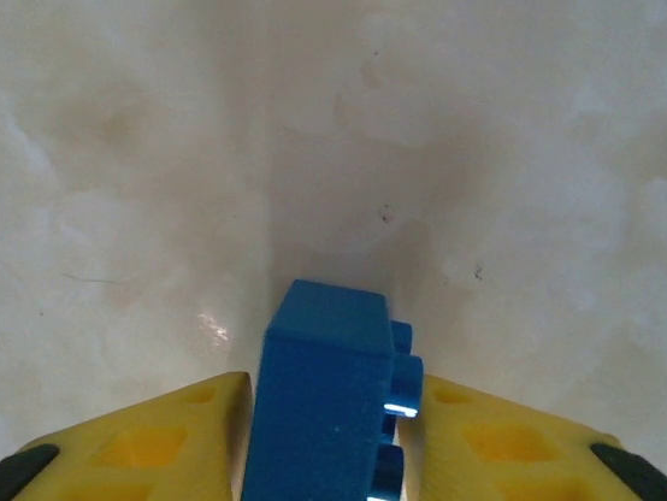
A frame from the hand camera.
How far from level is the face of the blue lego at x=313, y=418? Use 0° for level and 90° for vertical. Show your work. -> Normal (right, down, forward): [-0.09, 0.14, -0.99]
Up: [-0.14, 0.16, -0.98]
Result: 3 degrees
